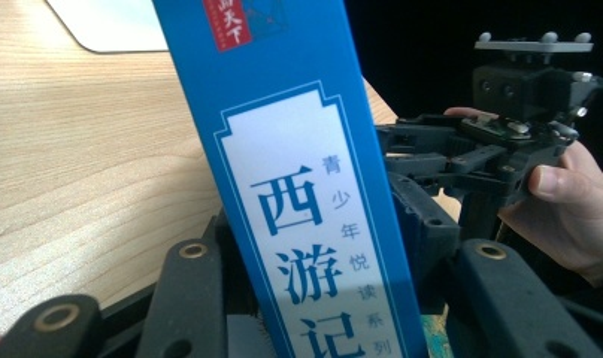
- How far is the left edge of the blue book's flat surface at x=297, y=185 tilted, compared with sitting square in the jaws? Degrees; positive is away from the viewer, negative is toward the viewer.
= 6
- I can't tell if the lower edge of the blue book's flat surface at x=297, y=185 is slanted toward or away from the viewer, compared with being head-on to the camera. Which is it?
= Away from the viewer
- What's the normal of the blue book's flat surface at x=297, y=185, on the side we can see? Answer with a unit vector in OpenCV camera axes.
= (-0.06, 0.25, -0.97)
